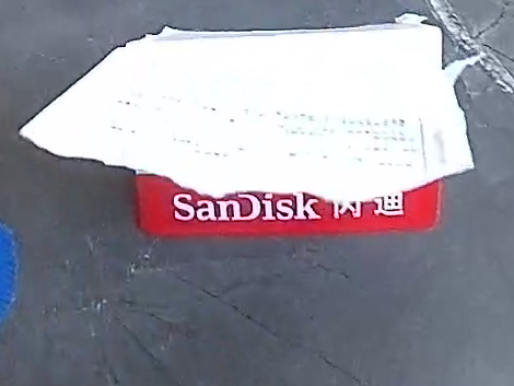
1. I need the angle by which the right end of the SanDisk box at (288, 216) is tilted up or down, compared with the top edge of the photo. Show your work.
Ends: right (441, 213); left (134, 212)
Result: 0 degrees
